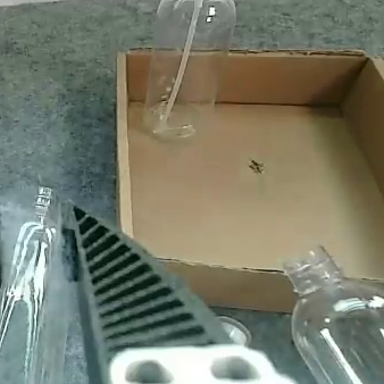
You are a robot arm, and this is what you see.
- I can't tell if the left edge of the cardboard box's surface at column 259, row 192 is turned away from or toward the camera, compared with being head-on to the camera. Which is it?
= toward
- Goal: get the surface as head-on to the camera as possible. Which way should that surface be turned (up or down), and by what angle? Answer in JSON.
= {"turn": "down", "degrees": 40}
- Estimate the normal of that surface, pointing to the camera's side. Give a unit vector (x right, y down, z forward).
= [0.18, -0.62, -0.76]
